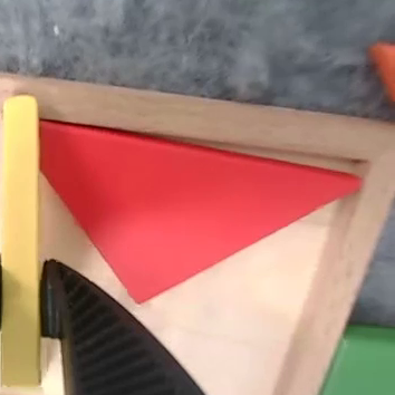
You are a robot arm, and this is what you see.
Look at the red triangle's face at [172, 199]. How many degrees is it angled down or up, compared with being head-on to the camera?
23 degrees down
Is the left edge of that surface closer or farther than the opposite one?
closer
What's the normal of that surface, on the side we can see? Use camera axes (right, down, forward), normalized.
(0.17, 0.39, -0.90)
